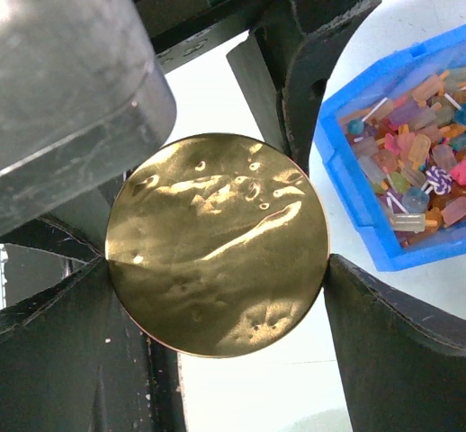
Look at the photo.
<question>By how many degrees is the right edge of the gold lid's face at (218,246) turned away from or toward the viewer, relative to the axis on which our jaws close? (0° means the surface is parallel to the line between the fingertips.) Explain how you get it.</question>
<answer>Normal (right, down, forward): [-0.02, -0.09, -1.00]
Line between the fingertips: [1.00, -0.01, 0.02]
Result: Toward by 3°</answer>
